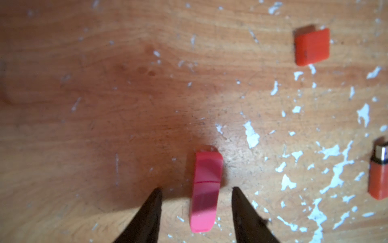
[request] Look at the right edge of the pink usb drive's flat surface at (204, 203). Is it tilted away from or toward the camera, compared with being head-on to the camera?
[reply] away from the camera
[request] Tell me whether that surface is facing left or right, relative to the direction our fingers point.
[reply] right
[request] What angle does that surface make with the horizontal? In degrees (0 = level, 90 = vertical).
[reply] 2 degrees
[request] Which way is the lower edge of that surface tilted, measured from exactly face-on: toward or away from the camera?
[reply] away from the camera
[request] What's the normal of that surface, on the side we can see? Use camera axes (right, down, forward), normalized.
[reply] x=0.14, y=0.30, z=-0.94
